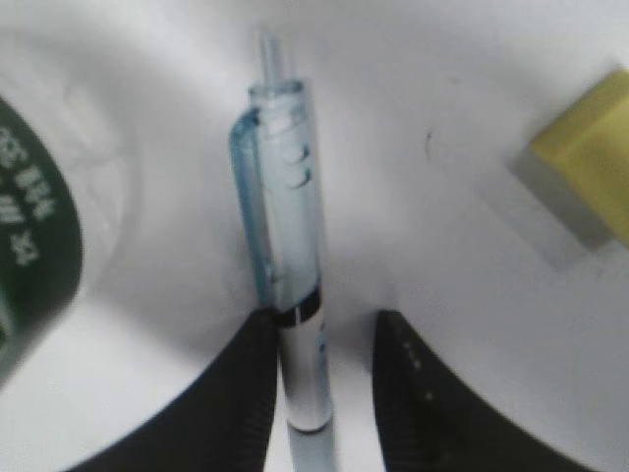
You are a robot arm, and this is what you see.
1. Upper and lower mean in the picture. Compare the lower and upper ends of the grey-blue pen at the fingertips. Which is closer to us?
upper
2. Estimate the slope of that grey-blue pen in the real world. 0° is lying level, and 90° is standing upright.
6 degrees
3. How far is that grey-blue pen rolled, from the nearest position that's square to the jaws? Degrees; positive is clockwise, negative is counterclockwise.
-6
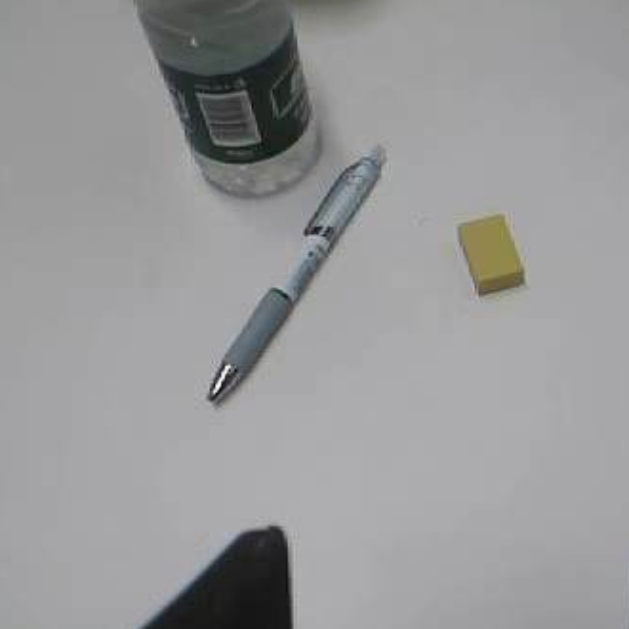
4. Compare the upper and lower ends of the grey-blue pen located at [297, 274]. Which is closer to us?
lower
